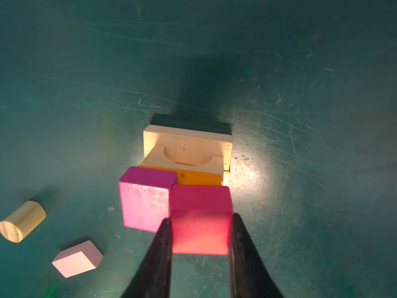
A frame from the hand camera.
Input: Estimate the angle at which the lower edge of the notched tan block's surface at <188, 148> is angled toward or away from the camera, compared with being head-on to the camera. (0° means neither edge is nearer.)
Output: Away by 25°
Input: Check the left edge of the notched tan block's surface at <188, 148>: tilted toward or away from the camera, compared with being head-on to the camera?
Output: Away
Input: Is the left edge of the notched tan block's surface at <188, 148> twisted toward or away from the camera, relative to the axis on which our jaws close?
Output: Away
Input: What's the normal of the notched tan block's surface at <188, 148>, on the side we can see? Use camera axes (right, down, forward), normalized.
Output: x=-0.13, y=0.42, z=-0.90
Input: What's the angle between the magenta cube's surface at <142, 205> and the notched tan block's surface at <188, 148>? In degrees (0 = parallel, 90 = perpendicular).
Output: 1°
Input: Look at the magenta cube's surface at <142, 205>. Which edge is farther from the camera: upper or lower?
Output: Lower
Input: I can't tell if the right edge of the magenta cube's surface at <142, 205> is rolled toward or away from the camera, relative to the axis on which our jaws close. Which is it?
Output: Toward
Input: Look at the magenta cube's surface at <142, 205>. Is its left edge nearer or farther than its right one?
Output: Farther
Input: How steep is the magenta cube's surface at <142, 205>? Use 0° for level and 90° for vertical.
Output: 3°
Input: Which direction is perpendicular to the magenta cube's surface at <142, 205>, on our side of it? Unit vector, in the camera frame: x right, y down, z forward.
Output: x=-0.14, y=0.41, z=-0.90
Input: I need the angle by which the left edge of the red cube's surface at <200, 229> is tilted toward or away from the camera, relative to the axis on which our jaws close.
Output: Away by 1°
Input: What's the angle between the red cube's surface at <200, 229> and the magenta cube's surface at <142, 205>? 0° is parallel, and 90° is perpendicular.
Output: 9°
